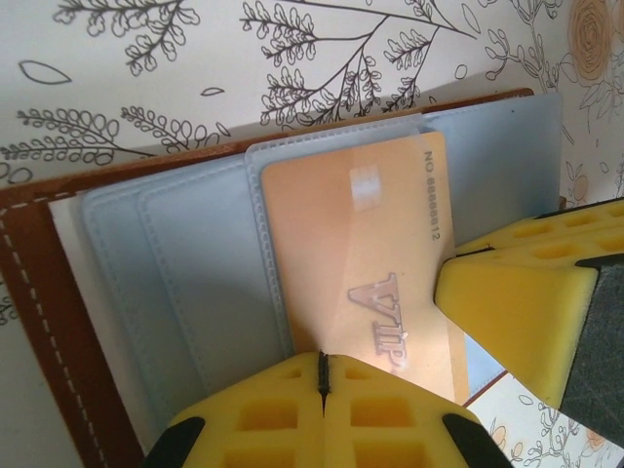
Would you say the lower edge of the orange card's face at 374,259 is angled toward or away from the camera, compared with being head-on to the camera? away from the camera
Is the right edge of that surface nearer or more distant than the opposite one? more distant
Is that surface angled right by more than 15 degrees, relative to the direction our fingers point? yes
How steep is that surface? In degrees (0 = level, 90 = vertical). 5 degrees
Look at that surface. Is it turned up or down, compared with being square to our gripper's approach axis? up
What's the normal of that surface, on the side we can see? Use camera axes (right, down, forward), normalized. [0.46, 0.15, -0.88]
